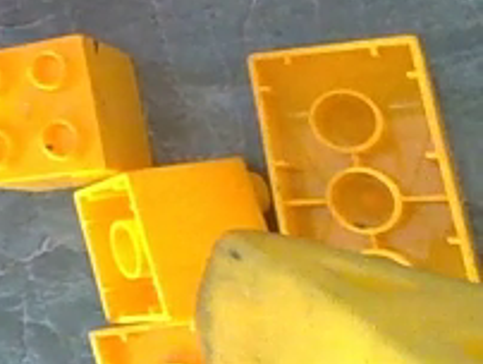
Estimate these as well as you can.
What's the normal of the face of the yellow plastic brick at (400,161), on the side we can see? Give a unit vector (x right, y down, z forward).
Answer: (-0.21, 0.00, -0.98)
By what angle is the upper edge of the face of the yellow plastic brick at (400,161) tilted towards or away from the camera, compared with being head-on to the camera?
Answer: 1 deg away from the camera.
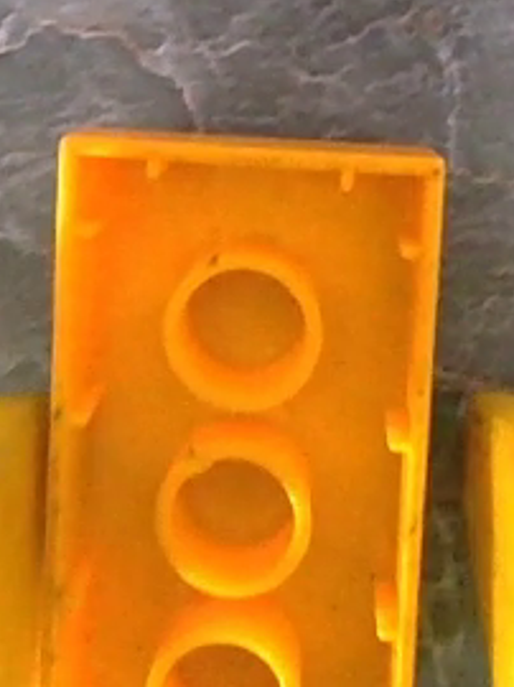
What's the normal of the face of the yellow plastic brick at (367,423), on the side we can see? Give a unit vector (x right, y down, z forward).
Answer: (-0.07, 0.28, -0.96)
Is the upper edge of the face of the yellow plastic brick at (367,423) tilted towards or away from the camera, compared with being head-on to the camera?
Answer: Towards the camera.
